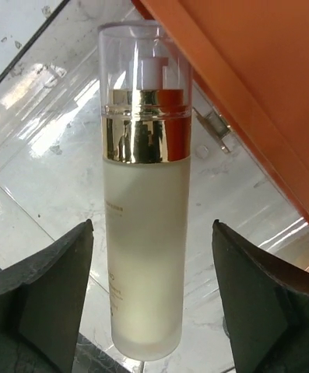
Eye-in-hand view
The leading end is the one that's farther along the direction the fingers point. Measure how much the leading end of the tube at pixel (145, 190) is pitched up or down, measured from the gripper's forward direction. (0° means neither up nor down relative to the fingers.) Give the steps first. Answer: Ends: upper (144, 21); lower (146, 361)
Axis, lower to upper (right, down, forward): (0.00, -0.95, -0.32)
Fingers: (0.00, -0.76, 0.65)
Result: 59 degrees up
